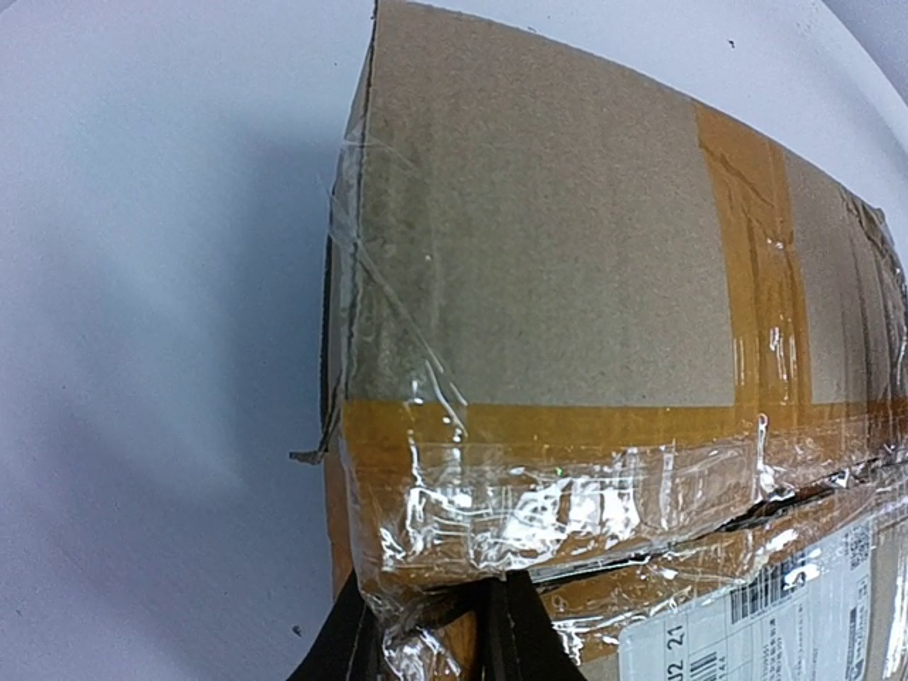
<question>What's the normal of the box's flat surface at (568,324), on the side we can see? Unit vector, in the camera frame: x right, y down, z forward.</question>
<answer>(0.36, -0.17, -0.92)</answer>
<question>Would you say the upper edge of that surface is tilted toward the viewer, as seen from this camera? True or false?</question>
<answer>false</answer>
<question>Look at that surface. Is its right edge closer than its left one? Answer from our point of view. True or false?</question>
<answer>false</answer>
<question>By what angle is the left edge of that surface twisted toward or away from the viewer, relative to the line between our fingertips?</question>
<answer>20° toward</answer>
